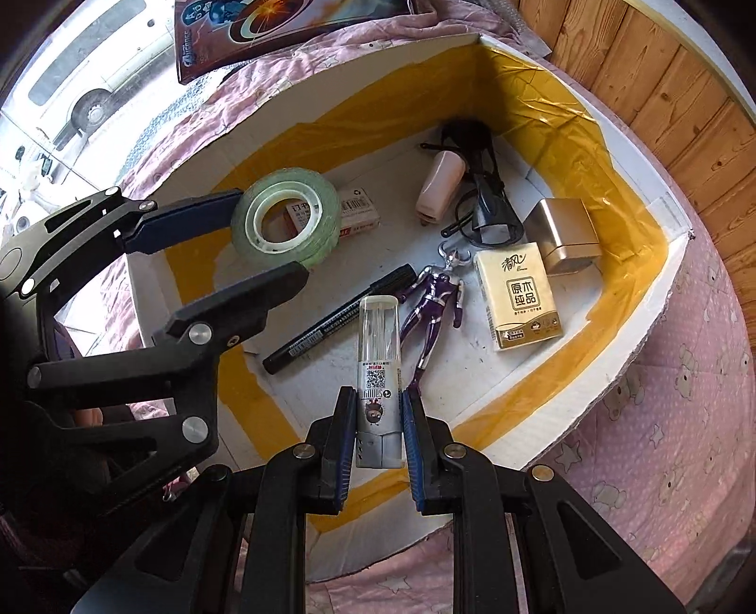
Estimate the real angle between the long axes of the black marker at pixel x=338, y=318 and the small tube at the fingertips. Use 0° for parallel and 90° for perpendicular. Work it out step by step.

Ends: left x=266, y=370; right x=411, y=266
Axis, right to left (right, down, forward): x=-0.81, y=0.58, z=-0.09
Other ends: upper x=380, y=295; lower x=379, y=468
Other axis, lower to upper: x=0.01, y=-0.85, z=0.53
Result: 57°

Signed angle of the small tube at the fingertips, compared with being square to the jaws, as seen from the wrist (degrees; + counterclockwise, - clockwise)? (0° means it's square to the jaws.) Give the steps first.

Ends: upper x=380, y=295; lower x=379, y=468
Axis, lower to upper (right, down, forward): x=0.01, y=-0.85, z=0.53
Fingers: x=0.00, y=-0.21, z=0.98
Result: 0

